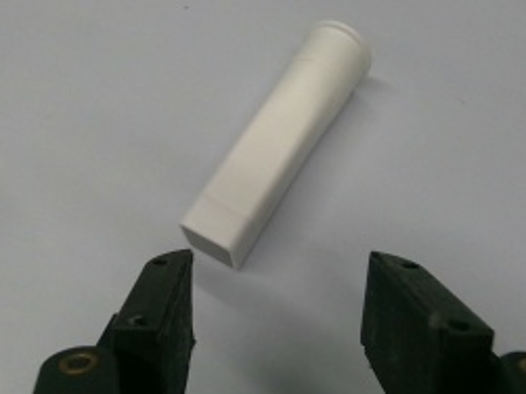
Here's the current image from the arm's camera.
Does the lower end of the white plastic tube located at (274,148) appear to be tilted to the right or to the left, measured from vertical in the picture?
left
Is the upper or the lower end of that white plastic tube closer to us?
lower
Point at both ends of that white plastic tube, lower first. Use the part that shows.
(206,254) and (351,28)
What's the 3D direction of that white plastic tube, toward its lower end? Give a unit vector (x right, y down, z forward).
x=-0.50, y=0.78, z=-0.37
